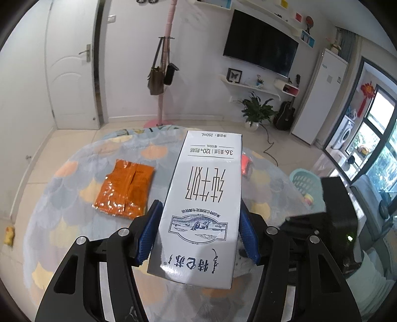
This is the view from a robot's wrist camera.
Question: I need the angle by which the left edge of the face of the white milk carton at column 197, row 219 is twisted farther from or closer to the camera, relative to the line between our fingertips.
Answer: 5 deg farther

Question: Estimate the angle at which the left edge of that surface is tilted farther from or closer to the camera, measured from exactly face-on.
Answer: 5 deg farther

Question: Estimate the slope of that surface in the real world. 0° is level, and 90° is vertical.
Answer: 19 deg

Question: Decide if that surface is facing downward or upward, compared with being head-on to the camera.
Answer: up

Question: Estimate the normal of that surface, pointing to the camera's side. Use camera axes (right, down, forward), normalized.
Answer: [-0.08, -0.60, -0.80]

